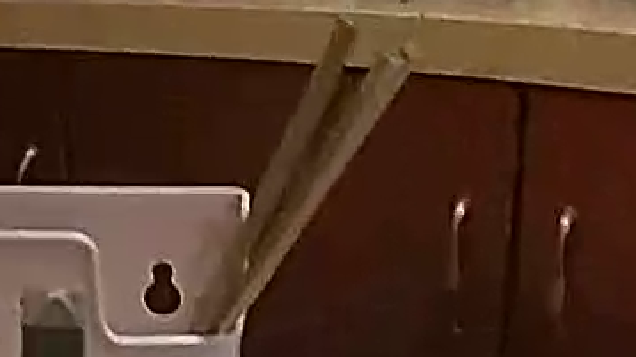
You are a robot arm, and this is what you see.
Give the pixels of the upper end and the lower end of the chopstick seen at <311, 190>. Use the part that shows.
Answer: <400, 48> and <220, 331>
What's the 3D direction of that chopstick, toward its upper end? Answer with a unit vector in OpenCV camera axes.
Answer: [0.47, -0.74, -0.48]
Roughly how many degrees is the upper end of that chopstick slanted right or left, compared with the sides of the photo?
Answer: 32° right
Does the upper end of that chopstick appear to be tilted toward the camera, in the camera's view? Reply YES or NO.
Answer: YES
